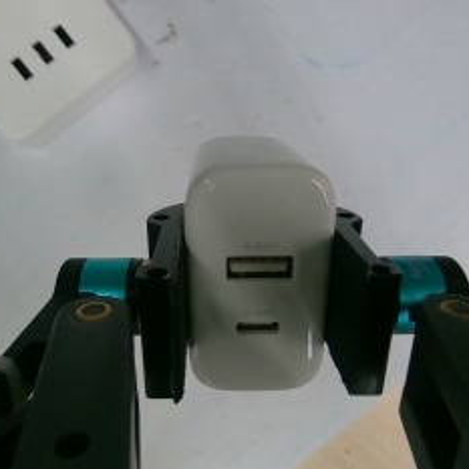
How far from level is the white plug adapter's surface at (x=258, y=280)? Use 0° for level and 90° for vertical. 12 degrees
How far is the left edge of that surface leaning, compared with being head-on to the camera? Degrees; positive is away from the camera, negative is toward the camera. -8
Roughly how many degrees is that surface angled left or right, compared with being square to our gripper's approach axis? 0 degrees
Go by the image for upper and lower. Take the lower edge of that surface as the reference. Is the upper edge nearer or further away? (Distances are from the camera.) Nearer
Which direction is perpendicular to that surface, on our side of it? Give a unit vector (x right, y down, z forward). [0.07, 0.26, -0.96]
